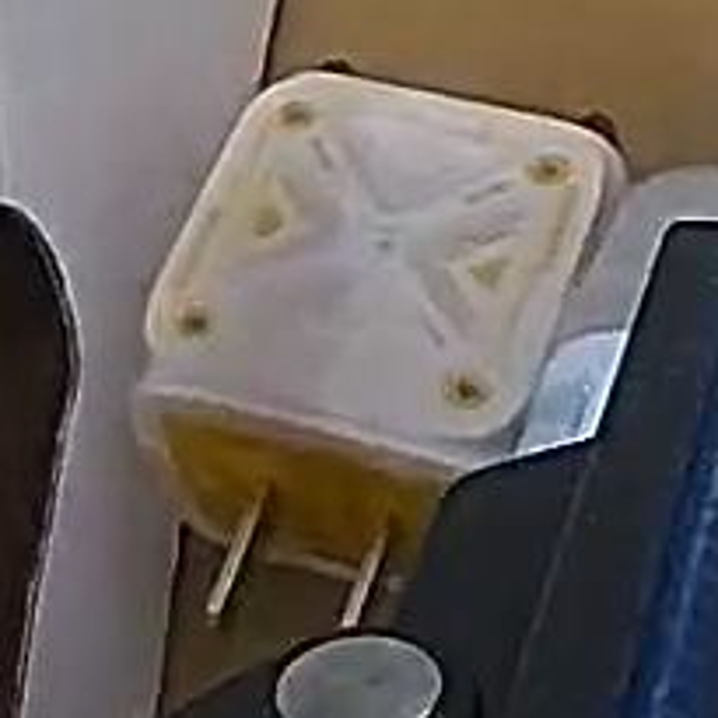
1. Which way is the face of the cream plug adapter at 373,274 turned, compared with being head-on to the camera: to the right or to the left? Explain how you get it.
Normal (right, down, forward): [-0.13, -0.53, -0.84]
Result: Left
